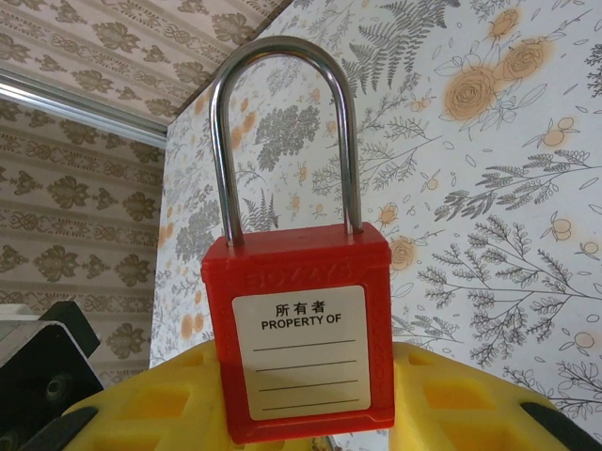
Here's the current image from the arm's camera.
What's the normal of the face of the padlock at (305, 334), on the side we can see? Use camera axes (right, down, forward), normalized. [0.01, 0.27, -0.96]
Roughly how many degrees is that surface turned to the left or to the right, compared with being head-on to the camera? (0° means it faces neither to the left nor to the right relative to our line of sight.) Right by 2 degrees.
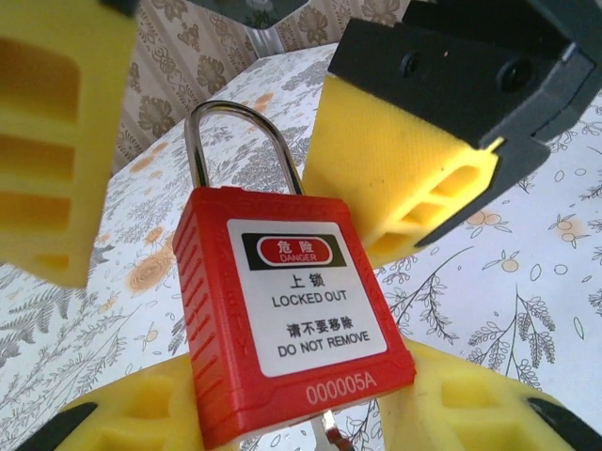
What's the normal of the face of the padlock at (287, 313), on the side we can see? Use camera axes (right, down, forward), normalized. [0.42, -0.52, -0.75]
